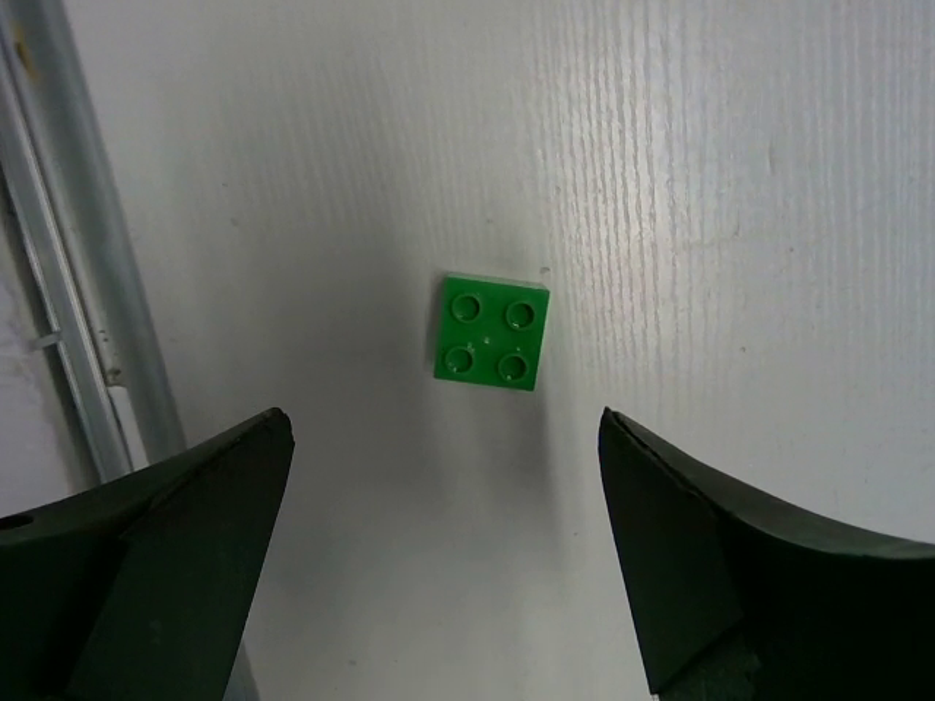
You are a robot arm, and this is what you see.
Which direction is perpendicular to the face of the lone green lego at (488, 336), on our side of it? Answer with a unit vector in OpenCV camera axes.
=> [-0.02, 0.19, -0.98]
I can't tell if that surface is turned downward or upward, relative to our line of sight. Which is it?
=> down
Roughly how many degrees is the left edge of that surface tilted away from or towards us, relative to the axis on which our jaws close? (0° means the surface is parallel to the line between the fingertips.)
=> away by 1°
